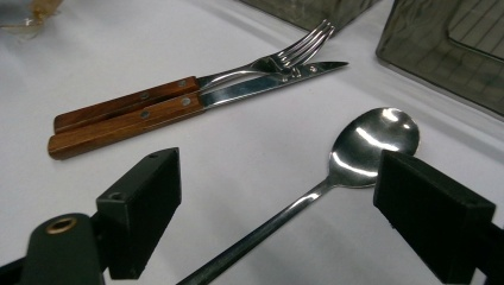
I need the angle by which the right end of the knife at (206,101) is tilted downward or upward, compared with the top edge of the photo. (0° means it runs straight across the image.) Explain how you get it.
Ends: right (346,59); left (46,148)
Result: Upward by 17 degrees
